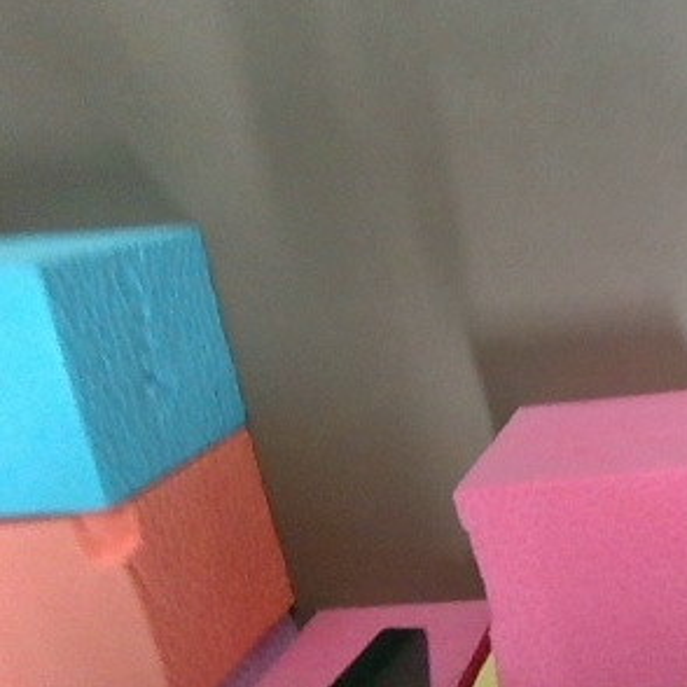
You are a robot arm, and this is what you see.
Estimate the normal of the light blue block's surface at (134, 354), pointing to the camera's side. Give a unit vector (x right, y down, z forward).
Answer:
[0.88, -0.09, -0.46]
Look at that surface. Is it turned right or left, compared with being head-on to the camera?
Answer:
right
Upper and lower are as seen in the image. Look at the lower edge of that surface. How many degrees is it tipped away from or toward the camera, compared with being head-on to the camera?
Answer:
8 degrees toward
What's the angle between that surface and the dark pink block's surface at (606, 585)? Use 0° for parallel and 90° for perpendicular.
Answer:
87 degrees
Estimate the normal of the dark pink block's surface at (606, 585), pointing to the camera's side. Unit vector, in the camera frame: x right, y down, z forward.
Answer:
[-0.40, 0.17, -0.90]
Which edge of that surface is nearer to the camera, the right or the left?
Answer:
right
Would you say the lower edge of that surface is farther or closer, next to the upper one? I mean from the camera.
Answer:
farther
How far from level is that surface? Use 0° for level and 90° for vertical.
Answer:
6 degrees
